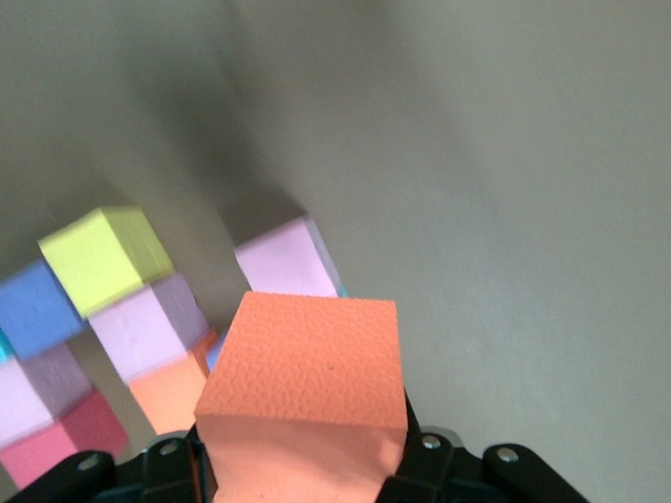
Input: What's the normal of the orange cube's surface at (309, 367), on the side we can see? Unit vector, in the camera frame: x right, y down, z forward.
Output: (0.04, -0.87, -0.49)
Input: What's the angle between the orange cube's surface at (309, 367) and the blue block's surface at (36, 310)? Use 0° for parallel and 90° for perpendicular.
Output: 70°.
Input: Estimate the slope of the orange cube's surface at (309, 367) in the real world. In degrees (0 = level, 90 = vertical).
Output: 69°.
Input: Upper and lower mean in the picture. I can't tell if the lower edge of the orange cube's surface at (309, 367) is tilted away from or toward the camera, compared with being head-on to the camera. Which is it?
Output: Toward.
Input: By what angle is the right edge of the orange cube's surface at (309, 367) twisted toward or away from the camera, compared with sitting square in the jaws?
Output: 3° away.
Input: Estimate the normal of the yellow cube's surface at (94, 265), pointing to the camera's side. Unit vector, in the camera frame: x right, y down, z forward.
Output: (-0.03, 0.12, -0.99)
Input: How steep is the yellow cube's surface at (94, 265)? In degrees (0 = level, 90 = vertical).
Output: 1°.
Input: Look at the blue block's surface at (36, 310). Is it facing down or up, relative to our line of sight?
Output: Down.
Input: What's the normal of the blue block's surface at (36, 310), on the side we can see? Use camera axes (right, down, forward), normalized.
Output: (-0.06, 0.16, -0.98)
